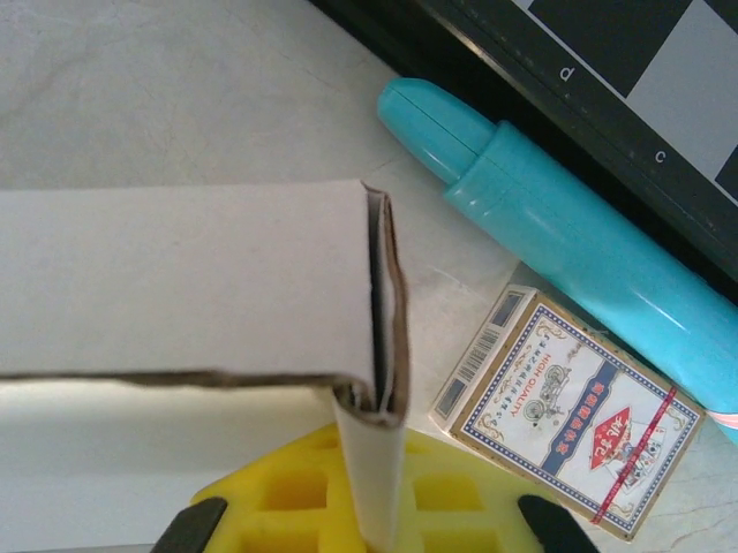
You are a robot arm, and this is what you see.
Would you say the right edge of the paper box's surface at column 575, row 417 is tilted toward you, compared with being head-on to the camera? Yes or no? no
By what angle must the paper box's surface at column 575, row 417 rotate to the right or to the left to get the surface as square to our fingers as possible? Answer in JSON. {"turn": "left", "degrees": 11}
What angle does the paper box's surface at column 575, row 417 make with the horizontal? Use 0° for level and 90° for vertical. 1°
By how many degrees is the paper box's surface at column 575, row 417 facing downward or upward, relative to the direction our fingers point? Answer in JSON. {"direction": "up", "degrees": 23}
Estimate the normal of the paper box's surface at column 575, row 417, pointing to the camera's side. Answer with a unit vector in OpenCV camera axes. [0.18, 0.05, -0.98]
